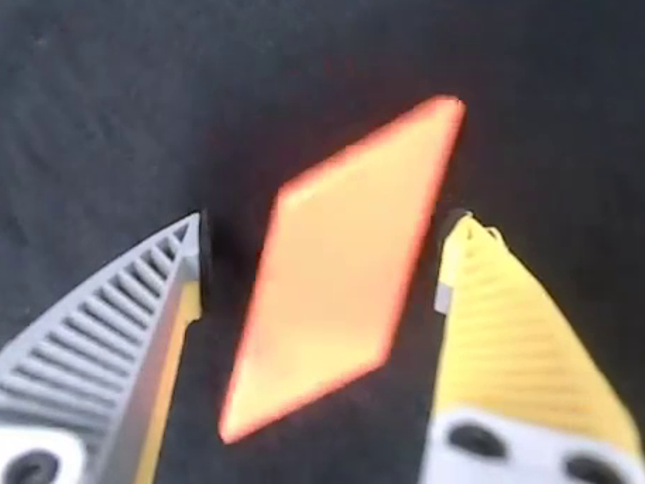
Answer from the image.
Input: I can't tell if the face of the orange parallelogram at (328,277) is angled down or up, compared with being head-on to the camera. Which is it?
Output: down
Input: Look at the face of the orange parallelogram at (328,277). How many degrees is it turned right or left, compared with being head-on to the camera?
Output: 6 deg right
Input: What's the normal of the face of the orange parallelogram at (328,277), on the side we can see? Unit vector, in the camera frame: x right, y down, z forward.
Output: (0.08, 0.34, -0.94)
